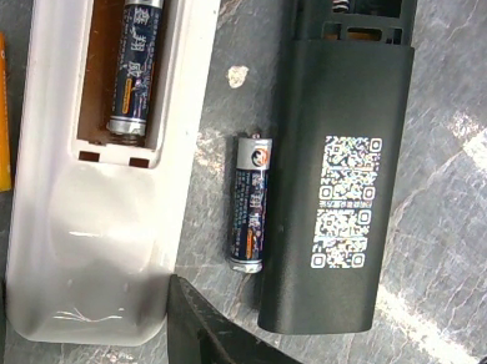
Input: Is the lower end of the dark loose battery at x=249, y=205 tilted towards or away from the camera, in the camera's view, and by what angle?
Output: Away by 8 degrees.
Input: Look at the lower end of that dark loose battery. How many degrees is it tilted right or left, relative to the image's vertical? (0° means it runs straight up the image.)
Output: Left by 5 degrees.
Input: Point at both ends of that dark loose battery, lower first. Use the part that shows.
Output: x=244, y=272 and x=254, y=137
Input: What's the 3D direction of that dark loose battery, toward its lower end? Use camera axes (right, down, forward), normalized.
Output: (-0.06, 0.99, 0.10)
